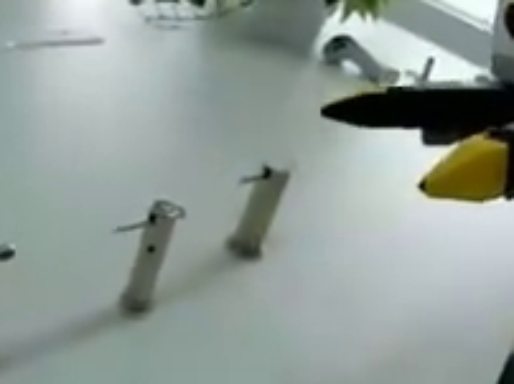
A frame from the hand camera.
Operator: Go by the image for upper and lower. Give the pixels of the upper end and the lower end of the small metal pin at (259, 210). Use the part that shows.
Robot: (276, 165) and (241, 256)
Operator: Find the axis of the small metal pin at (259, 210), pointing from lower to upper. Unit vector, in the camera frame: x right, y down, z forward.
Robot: [0.30, -0.82, -0.49]
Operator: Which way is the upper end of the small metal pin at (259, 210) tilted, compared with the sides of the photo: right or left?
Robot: Right
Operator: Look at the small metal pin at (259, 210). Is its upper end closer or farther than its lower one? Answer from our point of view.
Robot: Closer
